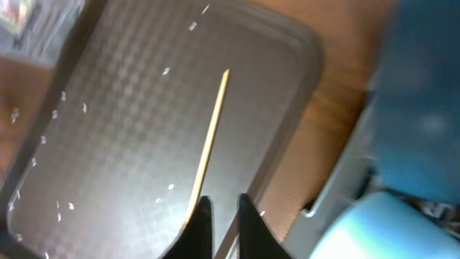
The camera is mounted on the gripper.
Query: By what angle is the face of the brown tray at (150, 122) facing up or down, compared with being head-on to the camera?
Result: 5 deg up
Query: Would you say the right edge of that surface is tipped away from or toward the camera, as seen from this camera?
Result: toward
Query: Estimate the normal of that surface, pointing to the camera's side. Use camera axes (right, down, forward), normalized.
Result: x=-0.11, y=-0.04, z=-0.99
